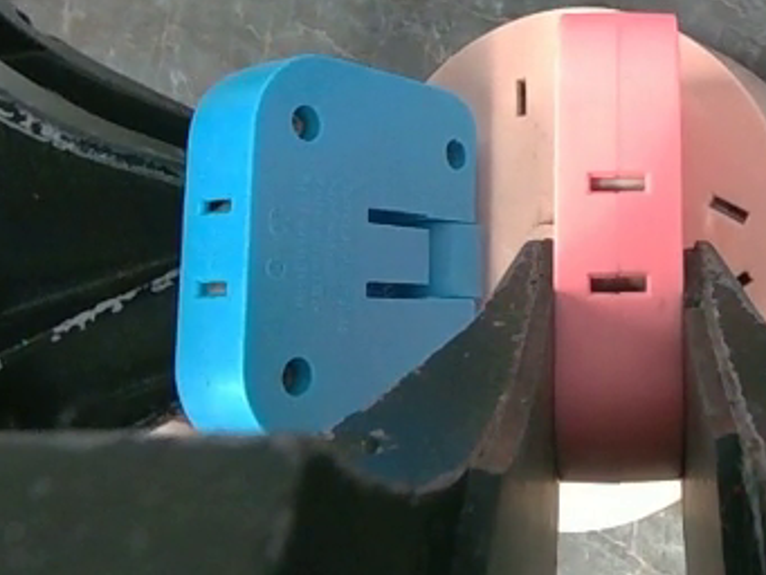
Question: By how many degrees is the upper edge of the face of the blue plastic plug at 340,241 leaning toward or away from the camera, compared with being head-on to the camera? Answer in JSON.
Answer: {"direction": "away", "degrees": 3}

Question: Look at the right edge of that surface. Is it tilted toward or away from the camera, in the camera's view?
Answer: away

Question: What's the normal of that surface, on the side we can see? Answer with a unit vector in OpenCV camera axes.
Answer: [0.70, -0.01, -0.71]

